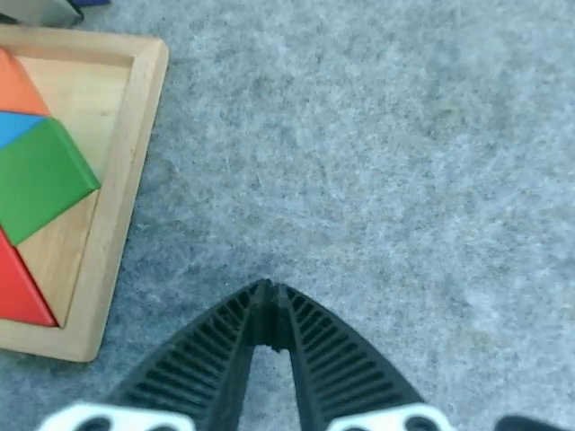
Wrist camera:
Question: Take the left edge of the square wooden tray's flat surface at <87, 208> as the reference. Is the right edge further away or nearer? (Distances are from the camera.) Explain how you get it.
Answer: Normal (right, down, forward): x=-0.09, y=-0.20, z=-0.97
Result: Nearer.

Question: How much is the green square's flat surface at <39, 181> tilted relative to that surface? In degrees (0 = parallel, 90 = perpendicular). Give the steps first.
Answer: Normal (right, down, forward): x=-0.06, y=-0.19, z=-0.98
Other normal: x=-0.09, y=-0.20, z=-0.97
Result: 2 degrees.

